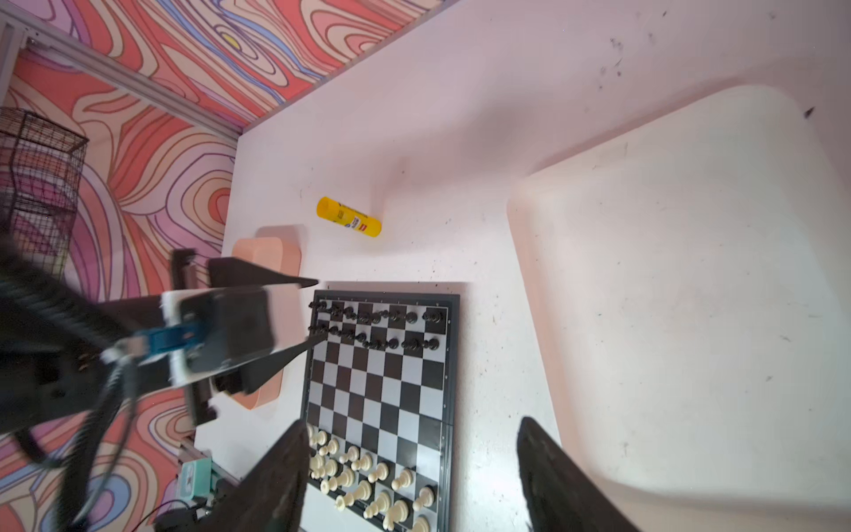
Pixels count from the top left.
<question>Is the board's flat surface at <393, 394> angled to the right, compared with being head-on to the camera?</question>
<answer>no</answer>
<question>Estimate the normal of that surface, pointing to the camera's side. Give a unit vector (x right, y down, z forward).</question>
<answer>[-0.54, -0.16, -0.83]</answer>
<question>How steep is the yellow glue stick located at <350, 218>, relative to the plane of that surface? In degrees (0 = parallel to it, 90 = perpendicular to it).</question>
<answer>87°</answer>
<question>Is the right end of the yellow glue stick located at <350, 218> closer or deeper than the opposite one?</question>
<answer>deeper</answer>
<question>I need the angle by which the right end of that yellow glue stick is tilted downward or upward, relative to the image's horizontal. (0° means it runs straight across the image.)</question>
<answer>24° down</answer>
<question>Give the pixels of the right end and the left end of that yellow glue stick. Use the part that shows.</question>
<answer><380, 231> and <317, 204></answer>
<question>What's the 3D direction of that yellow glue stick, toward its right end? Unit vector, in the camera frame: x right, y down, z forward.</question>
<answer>[0.56, 0.19, 0.80]</answer>
